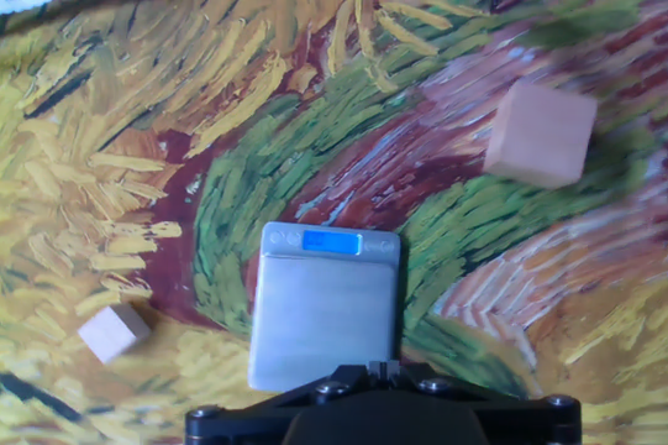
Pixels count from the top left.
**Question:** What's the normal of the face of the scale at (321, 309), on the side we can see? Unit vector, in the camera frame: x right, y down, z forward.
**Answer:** (-0.10, -0.09, -0.99)

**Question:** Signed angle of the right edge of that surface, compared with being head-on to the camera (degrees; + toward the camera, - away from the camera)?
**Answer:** 7

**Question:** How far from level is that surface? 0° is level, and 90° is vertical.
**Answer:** 2 degrees.

